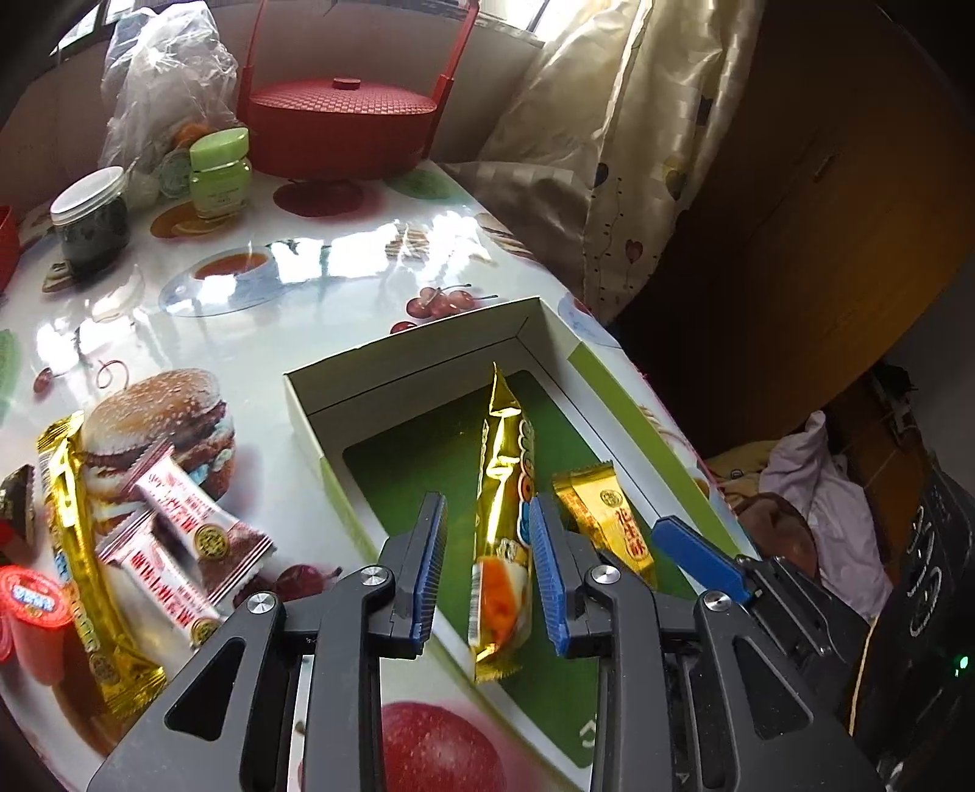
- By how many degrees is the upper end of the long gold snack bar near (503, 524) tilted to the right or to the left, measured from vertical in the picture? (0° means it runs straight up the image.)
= 3° right
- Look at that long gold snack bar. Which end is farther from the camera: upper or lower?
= Upper
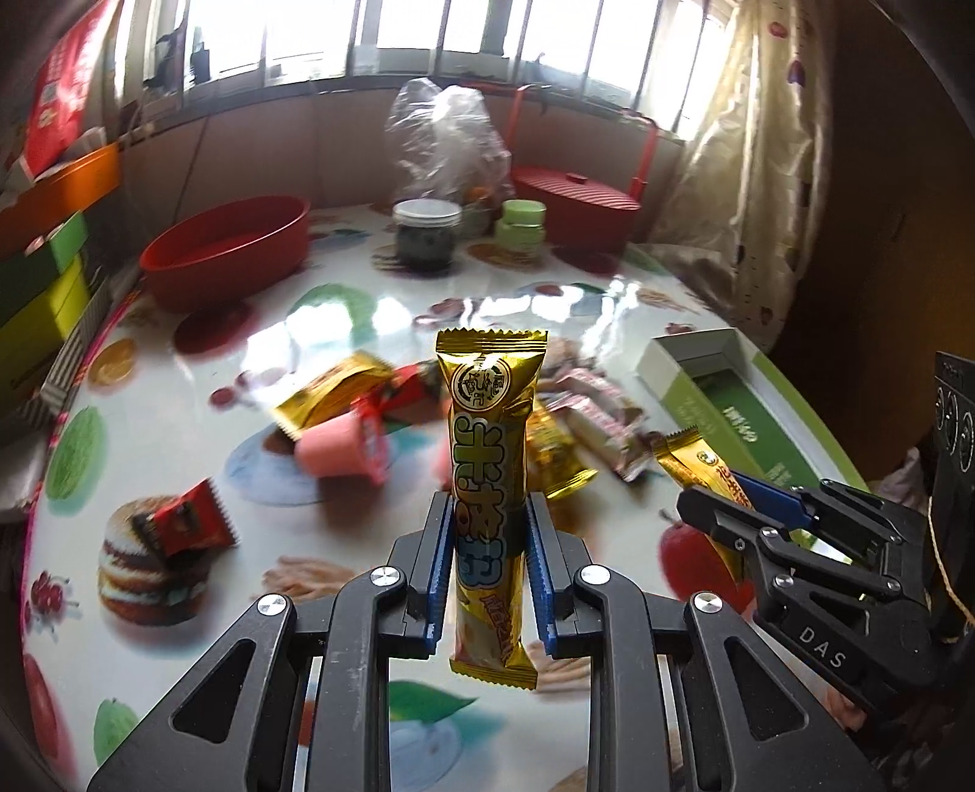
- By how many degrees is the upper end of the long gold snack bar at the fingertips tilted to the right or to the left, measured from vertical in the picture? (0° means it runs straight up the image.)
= 0°
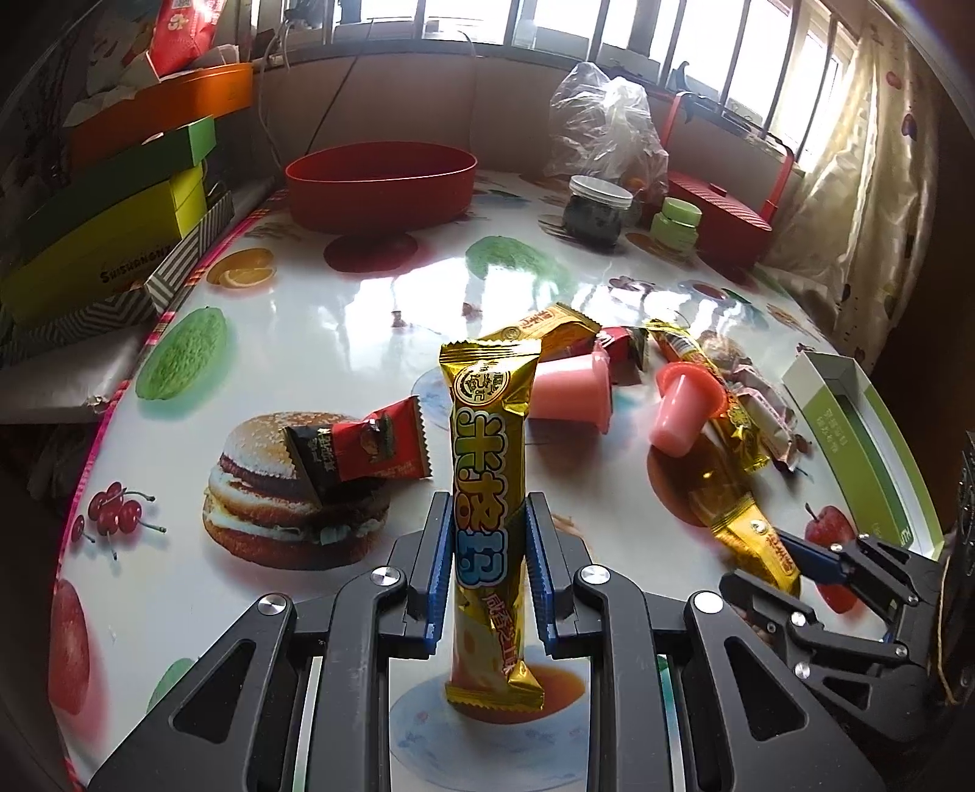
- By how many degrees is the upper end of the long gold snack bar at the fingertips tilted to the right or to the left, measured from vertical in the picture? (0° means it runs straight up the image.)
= 1° left
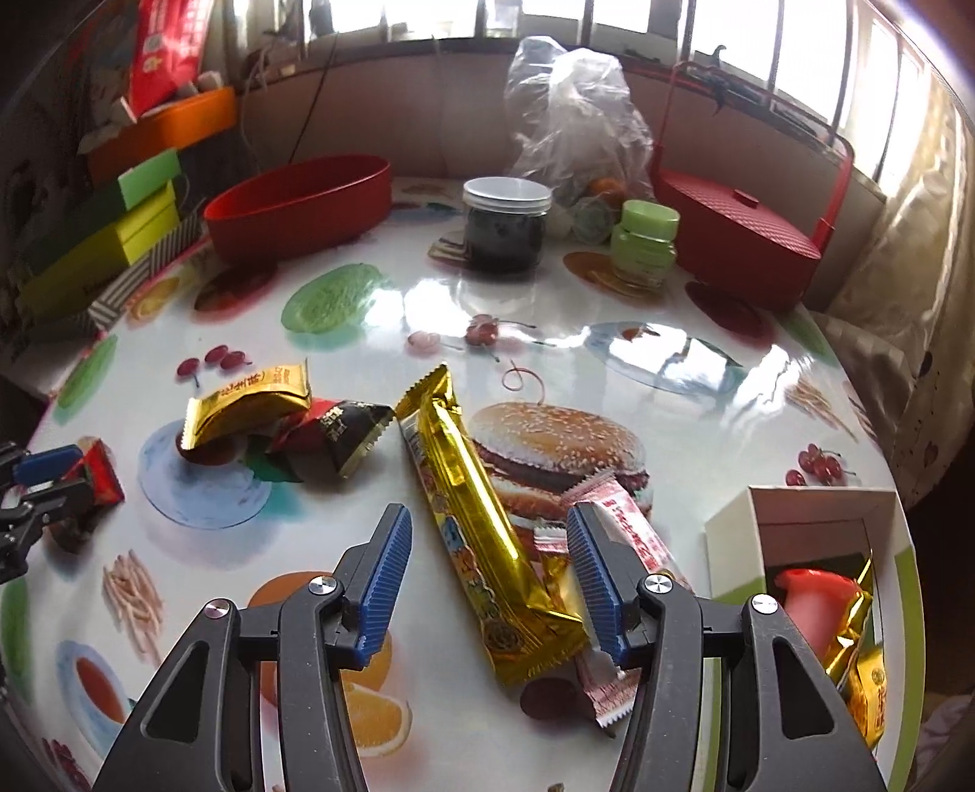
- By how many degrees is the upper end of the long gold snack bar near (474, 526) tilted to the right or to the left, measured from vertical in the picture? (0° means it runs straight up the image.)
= 24° left
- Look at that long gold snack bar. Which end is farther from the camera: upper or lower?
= Upper
